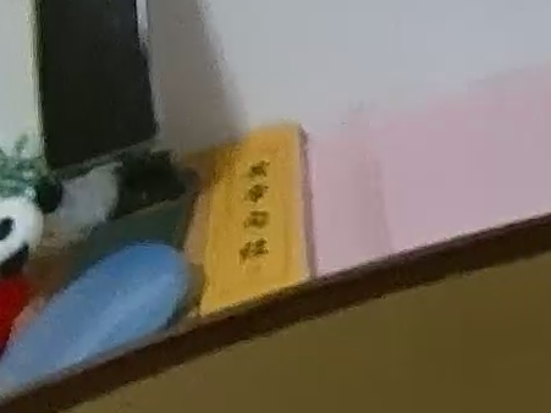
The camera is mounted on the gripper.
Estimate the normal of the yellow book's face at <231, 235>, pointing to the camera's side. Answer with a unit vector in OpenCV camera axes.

x=-0.30, y=-0.83, z=-0.47

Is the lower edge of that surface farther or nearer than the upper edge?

Nearer

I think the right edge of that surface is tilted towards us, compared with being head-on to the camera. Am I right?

Yes

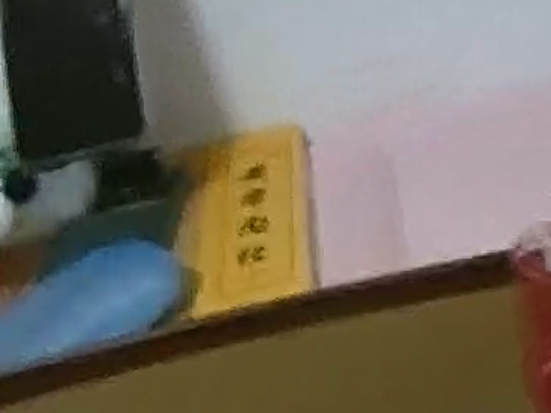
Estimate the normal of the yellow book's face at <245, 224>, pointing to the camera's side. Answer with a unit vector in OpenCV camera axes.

x=-0.26, y=-0.84, z=-0.47

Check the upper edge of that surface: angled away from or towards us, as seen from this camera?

Away from us

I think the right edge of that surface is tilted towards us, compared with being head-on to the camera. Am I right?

Yes

